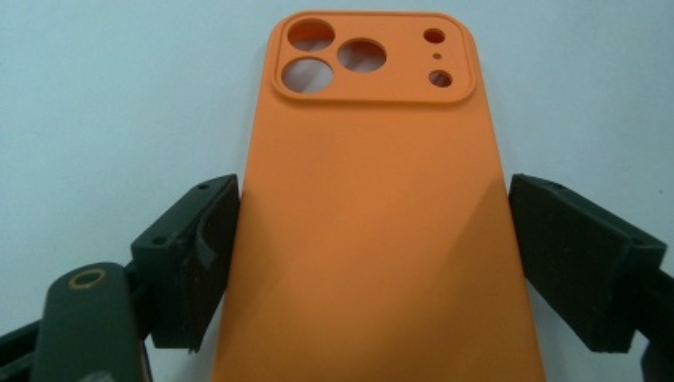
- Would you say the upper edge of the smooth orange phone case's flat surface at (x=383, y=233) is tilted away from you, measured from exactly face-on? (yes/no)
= Yes.
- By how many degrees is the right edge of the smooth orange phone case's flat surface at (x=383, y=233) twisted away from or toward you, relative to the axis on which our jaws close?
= 0°.
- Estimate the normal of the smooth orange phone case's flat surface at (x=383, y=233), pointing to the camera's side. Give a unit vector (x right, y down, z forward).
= x=-0.01, y=-0.41, z=-0.91
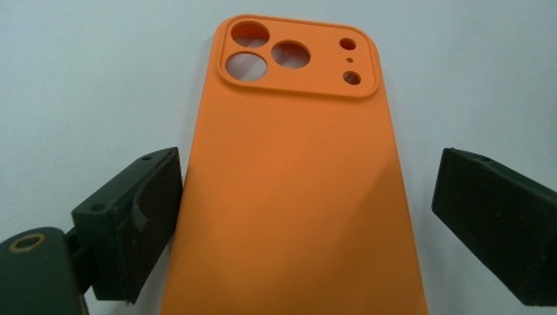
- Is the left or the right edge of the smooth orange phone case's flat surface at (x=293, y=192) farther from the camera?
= Right.
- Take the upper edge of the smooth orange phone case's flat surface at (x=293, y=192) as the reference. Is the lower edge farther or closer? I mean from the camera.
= Closer.
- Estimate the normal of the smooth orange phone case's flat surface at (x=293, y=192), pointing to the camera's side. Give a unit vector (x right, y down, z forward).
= x=0.10, y=-0.44, z=-0.89
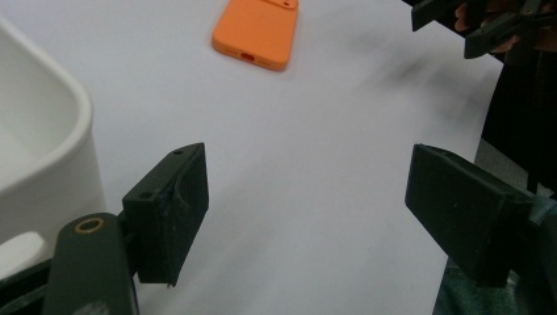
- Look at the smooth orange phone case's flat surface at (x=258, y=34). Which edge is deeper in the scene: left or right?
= Right.
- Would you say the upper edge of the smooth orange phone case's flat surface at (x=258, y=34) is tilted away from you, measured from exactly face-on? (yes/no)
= Yes.
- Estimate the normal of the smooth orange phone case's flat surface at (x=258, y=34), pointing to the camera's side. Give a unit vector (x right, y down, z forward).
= x=0.29, y=-0.56, z=-0.78
